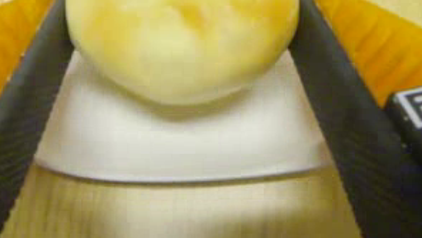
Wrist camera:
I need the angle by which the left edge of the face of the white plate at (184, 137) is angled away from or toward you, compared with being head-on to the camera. away by 3 degrees
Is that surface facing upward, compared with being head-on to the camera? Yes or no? yes
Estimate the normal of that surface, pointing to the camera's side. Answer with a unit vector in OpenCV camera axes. x=-0.01, y=-0.27, z=-0.96
